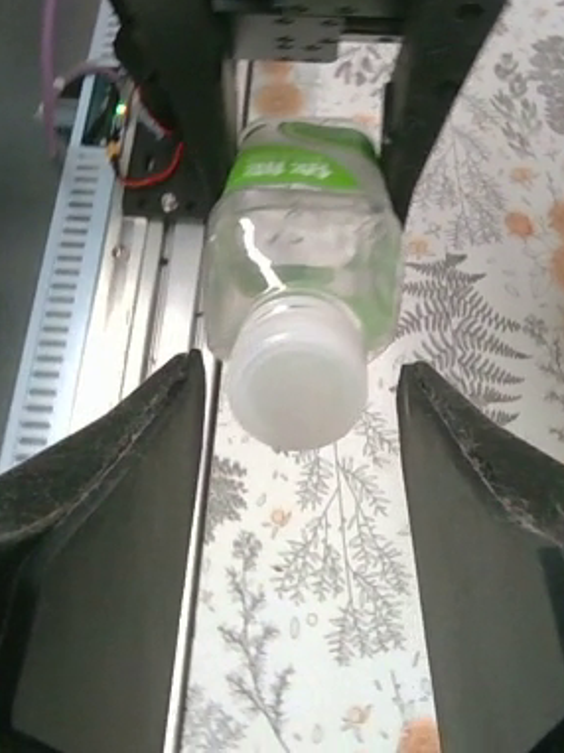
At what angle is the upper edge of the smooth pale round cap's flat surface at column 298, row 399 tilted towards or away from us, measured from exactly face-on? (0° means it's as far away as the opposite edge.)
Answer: 34° towards.
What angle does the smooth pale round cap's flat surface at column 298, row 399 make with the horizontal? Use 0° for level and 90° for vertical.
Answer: 51°.
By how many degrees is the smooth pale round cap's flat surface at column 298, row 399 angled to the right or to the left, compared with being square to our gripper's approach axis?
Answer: 4° right.
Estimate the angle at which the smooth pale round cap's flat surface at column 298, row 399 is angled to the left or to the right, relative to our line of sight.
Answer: 4° right.
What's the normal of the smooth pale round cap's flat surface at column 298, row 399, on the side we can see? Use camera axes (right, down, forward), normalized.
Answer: (0.03, 0.53, -0.85)
